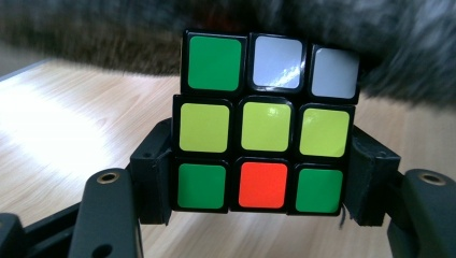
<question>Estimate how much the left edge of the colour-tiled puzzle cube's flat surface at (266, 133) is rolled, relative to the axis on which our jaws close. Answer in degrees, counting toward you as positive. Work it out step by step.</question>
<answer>Normal (right, down, forward): (-0.01, 0.13, -0.99)
Line between the fingertips: (1.00, 0.00, 0.00)
Result: 0</answer>
